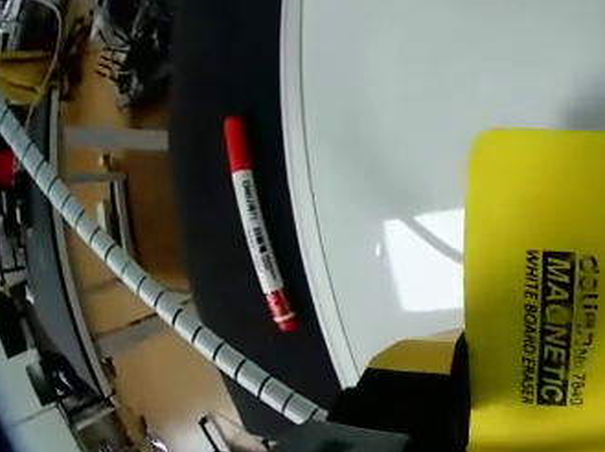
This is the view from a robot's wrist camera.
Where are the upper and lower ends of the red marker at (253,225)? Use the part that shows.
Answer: (232,115) and (289,330)
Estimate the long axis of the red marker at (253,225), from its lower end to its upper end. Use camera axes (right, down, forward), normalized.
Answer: x=-0.28, y=-0.96, z=0.05
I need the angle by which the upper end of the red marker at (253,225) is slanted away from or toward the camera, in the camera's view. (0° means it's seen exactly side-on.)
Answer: 5 deg away
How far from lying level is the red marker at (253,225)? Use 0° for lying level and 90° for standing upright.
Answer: 1 deg
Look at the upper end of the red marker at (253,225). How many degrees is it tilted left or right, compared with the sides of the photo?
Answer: 15 deg left
